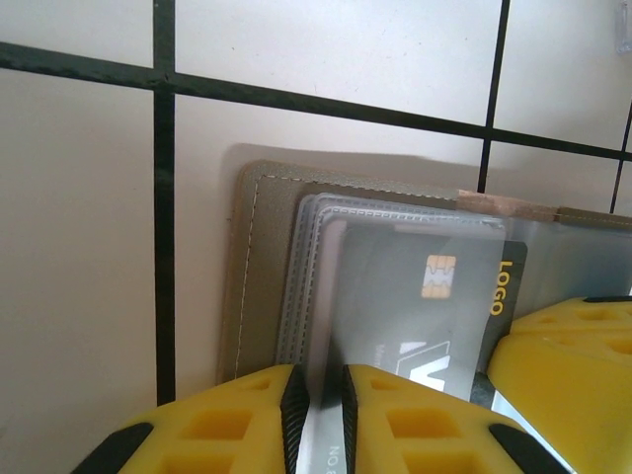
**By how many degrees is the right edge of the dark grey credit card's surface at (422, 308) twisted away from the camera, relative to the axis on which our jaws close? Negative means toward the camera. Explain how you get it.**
Normal (right, down, forward): x=0.45, y=0.16, z=-0.88
Line between the fingertips: x=1.00, y=0.00, z=0.00
Result: 27

